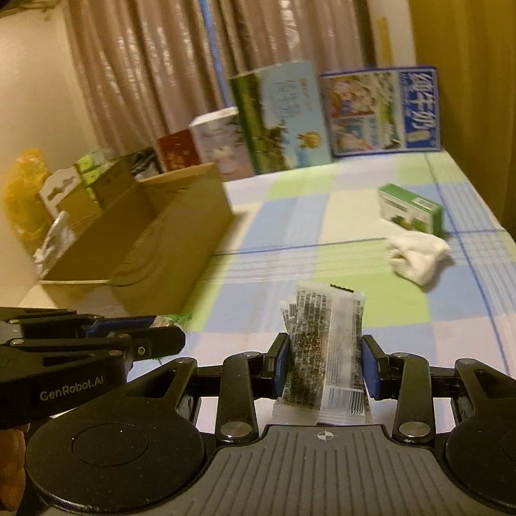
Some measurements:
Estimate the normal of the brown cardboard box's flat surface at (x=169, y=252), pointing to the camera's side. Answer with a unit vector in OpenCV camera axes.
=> (0.92, -0.03, -0.38)
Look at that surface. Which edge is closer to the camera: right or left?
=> Left
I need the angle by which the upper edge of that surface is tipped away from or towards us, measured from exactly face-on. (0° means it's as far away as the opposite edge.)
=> 4° away
